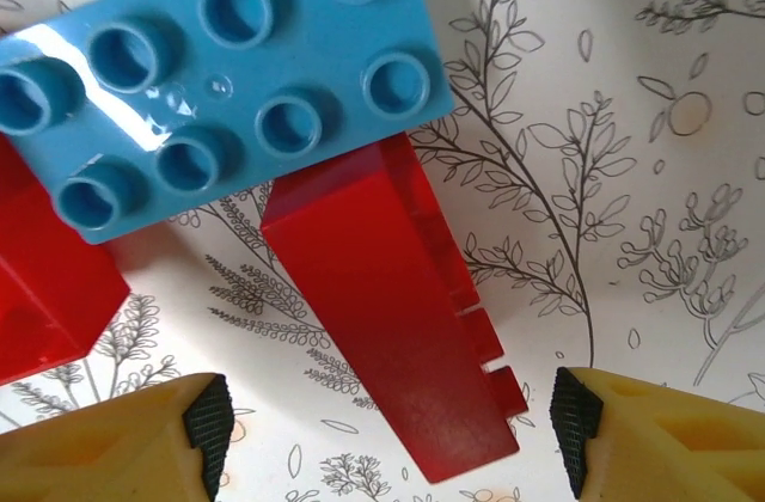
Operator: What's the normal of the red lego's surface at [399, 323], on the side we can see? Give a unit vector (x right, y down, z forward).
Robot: (0.06, 0.52, -0.85)
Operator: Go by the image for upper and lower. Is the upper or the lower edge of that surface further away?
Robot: lower
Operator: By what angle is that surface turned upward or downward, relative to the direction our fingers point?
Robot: 2 degrees down
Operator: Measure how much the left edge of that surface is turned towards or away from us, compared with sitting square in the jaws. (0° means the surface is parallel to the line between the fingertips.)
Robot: 3 degrees towards
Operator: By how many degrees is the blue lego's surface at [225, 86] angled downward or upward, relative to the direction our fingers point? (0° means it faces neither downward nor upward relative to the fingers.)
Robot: 0 degrees
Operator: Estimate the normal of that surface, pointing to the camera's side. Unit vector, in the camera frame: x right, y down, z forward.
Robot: (0.07, 0.49, -0.87)
